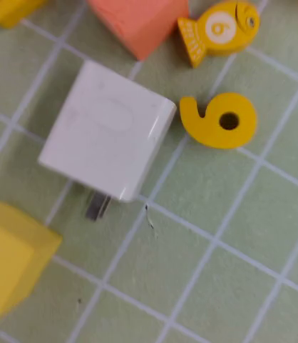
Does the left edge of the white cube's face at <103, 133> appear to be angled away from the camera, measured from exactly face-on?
yes
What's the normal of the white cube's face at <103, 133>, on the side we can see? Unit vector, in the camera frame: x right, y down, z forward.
[-0.08, -0.02, -1.00]
